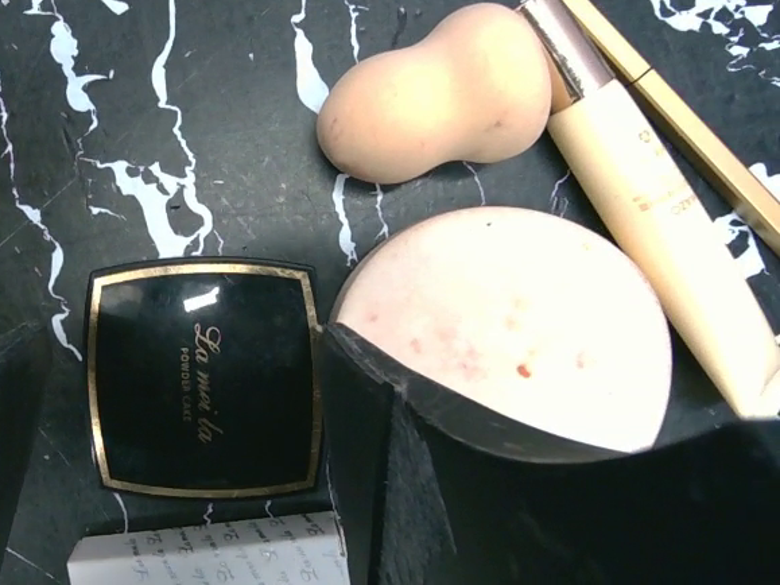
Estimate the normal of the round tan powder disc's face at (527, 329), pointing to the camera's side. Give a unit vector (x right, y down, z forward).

(0.18, 0.12, -0.98)

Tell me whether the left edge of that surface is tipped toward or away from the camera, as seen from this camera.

toward the camera

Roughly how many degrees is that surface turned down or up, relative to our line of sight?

11° down

